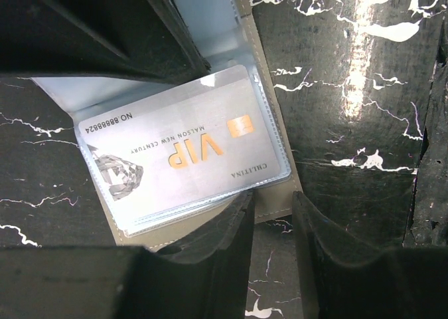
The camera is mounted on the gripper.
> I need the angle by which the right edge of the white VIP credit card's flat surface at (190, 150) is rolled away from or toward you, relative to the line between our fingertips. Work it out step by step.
Normal (right, down, forward): x=-0.21, y=0.22, z=-0.95
Line between the fingertips: x=0.98, y=0.00, z=-0.18
Result: Toward me by 2°.
